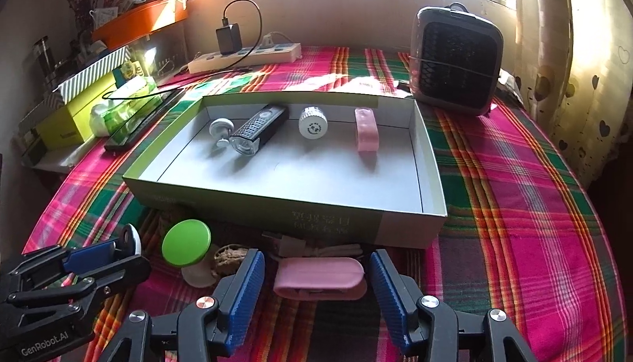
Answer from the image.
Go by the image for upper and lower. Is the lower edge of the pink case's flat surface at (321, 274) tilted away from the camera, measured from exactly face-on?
nope
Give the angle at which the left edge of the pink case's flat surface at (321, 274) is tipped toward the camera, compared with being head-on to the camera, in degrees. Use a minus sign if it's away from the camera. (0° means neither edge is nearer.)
-9
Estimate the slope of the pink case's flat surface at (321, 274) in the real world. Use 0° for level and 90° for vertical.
6 degrees
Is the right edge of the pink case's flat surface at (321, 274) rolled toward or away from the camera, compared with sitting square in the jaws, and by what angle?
toward by 9 degrees
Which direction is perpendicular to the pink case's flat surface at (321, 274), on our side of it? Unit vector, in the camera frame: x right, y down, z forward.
x=-0.16, y=-0.71, z=-0.68
